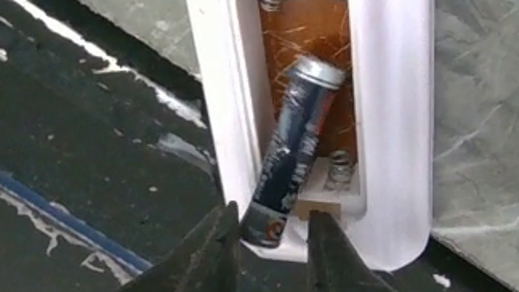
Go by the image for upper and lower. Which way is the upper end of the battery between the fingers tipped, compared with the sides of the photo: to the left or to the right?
right
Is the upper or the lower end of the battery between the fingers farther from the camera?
lower
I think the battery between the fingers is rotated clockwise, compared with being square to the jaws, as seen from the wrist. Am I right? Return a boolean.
true
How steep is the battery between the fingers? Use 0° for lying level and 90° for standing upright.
18 deg
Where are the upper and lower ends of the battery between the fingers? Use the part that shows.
(322, 60) and (257, 245)
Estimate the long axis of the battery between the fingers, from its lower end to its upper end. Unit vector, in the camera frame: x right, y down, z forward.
[0.30, -0.88, -0.36]
